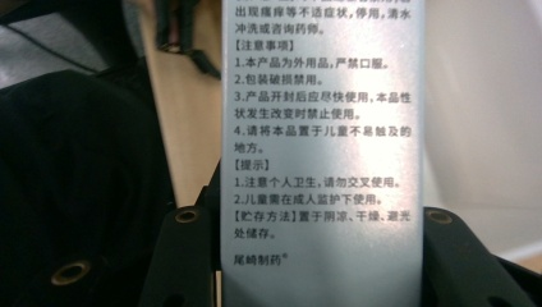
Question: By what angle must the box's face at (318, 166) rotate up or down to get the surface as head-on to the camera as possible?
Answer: Turn it 4° up.

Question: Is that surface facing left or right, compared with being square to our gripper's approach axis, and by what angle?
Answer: 0°.

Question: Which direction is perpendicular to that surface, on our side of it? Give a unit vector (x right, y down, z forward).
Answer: [0.00, 0.02, -1.00]

